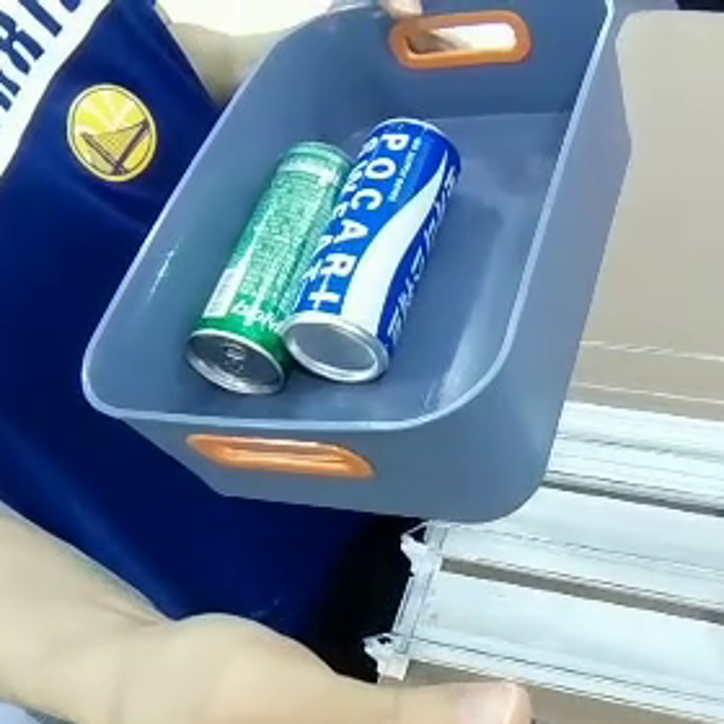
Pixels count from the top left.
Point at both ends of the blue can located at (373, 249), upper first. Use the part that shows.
(425, 122) and (325, 377)
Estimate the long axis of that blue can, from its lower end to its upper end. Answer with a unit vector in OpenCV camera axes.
x=0.30, y=-0.86, z=0.42
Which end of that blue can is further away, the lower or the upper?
upper
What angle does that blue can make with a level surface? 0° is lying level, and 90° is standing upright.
3°
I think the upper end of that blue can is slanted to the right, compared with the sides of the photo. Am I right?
yes
